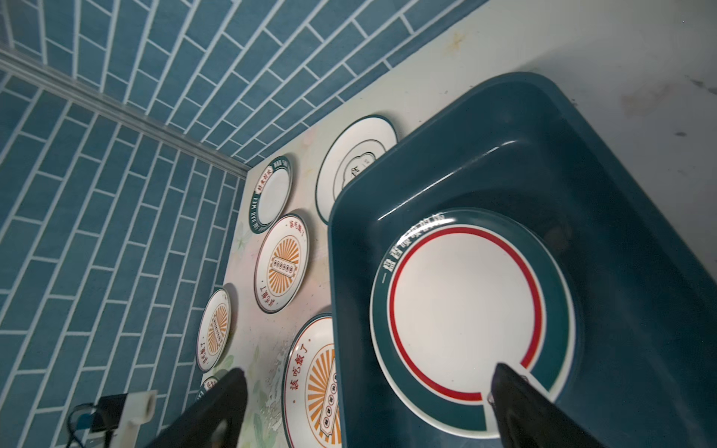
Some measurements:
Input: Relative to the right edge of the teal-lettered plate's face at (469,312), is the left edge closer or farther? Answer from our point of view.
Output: farther
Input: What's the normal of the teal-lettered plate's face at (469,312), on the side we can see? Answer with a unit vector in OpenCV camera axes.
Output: x=-0.69, y=-0.25, z=-0.68
